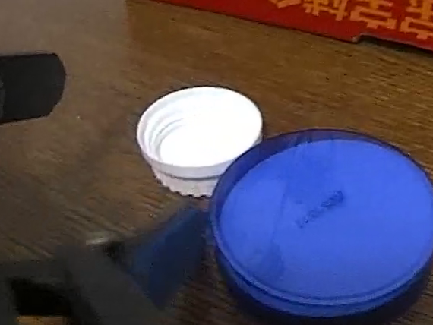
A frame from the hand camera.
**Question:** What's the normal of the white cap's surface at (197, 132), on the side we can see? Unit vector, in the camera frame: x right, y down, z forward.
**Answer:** [-0.18, -0.66, -0.73]

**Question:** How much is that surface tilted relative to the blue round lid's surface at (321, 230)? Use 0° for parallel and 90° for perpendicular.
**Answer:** 20 deg

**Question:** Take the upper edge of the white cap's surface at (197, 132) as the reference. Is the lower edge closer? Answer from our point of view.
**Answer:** Yes

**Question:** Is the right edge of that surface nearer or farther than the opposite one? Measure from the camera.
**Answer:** Nearer

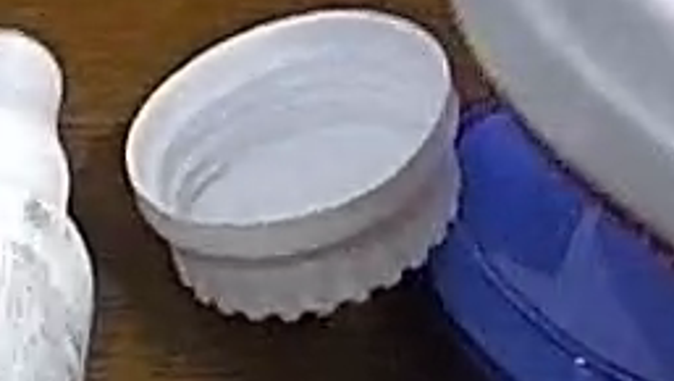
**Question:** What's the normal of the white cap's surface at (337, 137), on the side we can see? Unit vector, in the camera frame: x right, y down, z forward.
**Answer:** [-0.15, -0.77, -0.62]

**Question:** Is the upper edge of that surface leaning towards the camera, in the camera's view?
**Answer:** No

